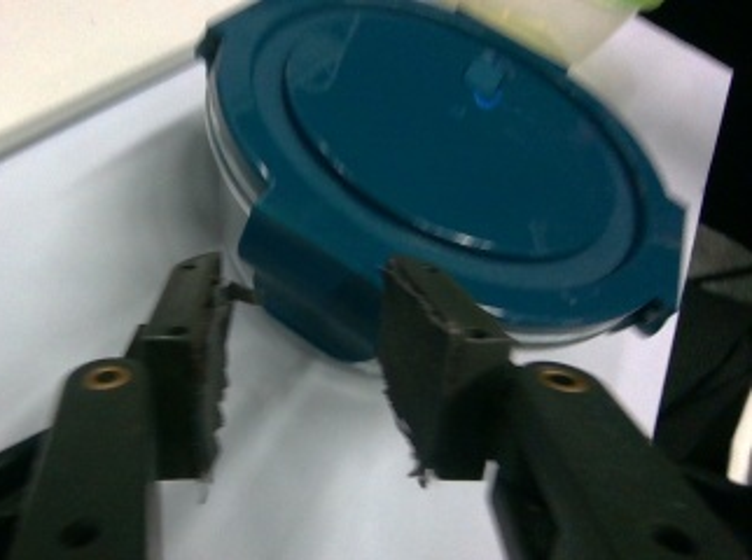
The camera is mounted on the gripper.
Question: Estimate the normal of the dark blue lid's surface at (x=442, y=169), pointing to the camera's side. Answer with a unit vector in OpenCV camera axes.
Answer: (0.39, -0.53, -0.75)

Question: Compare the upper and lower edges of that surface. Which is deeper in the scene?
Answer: the upper edge

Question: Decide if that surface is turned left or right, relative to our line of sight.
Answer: right

